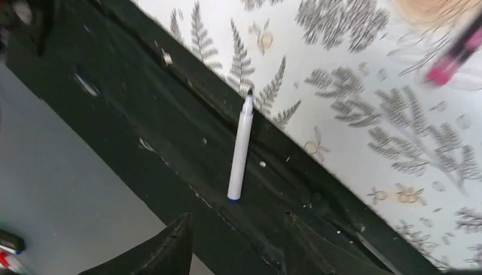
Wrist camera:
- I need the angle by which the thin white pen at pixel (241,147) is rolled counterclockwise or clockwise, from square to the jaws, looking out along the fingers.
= 9° clockwise
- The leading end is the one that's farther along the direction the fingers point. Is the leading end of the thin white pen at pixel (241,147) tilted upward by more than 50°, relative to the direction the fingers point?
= Yes
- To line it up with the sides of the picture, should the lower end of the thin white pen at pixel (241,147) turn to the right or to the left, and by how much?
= Turn it 9° to the right
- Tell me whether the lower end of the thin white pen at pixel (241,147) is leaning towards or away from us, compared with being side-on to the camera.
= Away from us
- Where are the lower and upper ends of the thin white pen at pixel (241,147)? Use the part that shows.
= (232,203) and (250,89)
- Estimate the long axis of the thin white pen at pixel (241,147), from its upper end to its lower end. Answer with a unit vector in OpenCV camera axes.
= x=-0.15, y=0.93, z=0.33
